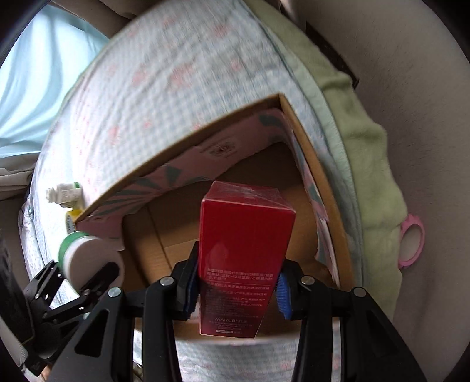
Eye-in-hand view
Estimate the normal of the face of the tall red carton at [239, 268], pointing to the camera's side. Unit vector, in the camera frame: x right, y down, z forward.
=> [-0.02, 0.20, -0.98]
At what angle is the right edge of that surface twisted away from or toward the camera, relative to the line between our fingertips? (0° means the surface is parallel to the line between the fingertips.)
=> 1 degree toward the camera
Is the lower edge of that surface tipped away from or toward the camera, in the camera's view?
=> Away from the camera
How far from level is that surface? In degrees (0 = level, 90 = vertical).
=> 18 degrees
